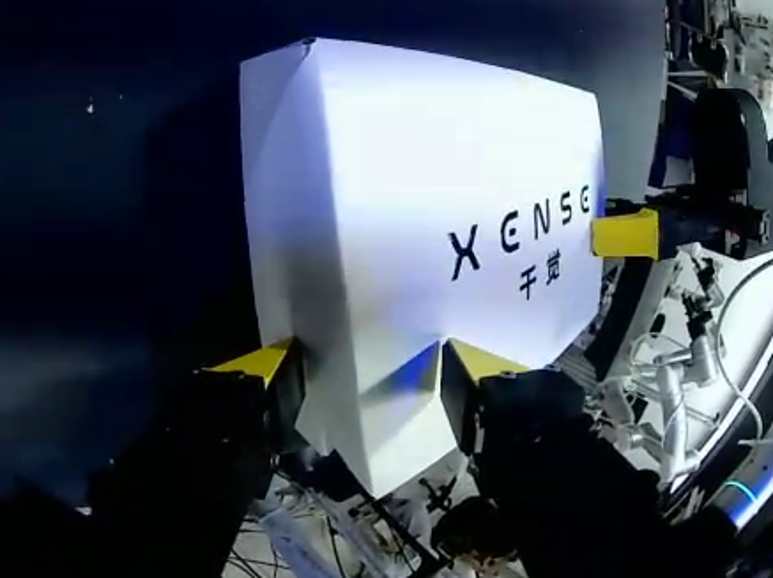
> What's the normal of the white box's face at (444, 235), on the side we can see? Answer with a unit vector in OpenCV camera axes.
[0.63, 0.20, -0.75]
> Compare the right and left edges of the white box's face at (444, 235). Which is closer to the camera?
left
